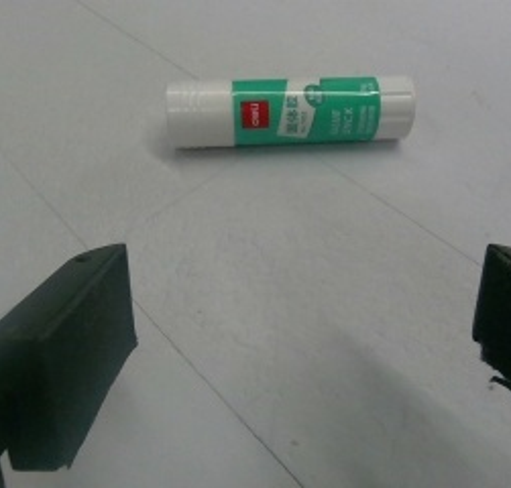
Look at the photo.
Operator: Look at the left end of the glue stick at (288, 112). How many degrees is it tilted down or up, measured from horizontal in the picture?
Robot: down by 4°
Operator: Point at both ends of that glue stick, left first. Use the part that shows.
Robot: (168, 120) and (413, 105)
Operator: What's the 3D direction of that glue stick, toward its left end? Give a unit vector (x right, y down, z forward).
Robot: (-1.00, 0.07, -0.01)
